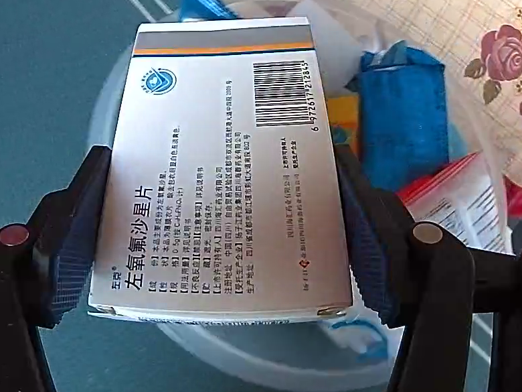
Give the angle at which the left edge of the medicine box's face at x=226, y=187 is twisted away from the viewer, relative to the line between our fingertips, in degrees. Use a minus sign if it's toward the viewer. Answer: 3
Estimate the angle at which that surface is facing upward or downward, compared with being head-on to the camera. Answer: 25 degrees upward
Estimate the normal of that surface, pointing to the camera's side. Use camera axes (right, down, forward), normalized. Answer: (0.04, -0.41, -0.91)
